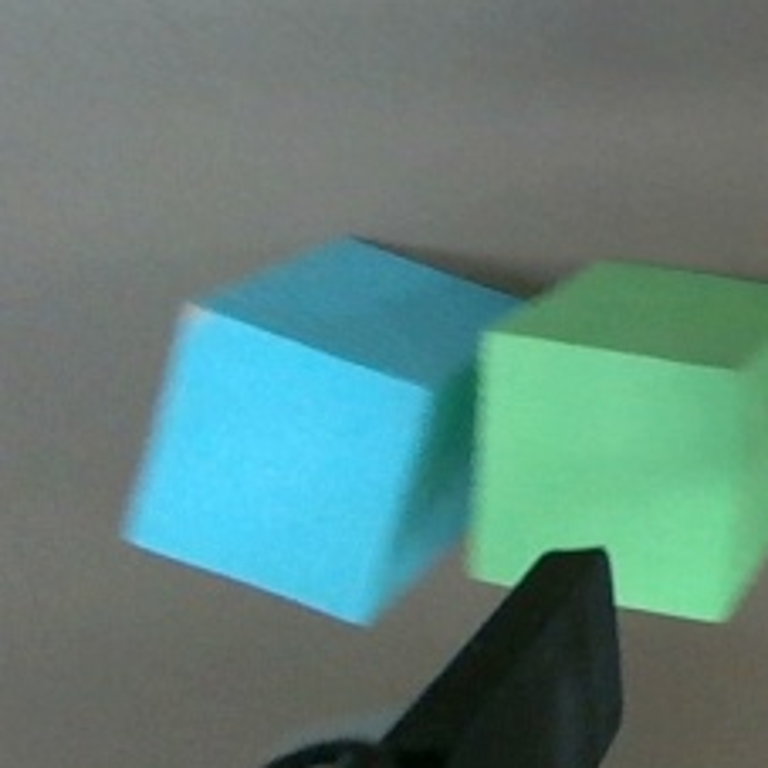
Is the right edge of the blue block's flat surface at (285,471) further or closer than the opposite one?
closer
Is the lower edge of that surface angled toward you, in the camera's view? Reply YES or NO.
NO
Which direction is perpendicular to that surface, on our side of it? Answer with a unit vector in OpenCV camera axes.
x=-0.49, y=0.32, z=-0.81
